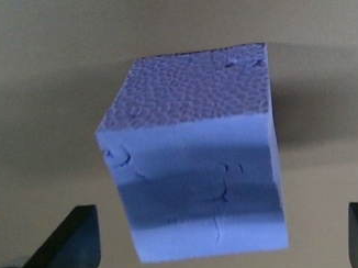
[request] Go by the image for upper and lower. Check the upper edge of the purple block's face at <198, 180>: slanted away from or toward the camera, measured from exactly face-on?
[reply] toward
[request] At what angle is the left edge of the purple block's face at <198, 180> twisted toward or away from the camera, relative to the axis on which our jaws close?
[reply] away by 1°
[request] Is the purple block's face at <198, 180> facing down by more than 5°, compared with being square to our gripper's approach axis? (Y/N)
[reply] Y
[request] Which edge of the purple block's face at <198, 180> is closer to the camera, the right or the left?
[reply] right
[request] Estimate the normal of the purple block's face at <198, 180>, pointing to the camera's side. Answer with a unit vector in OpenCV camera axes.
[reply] [-0.15, 0.55, -0.82]
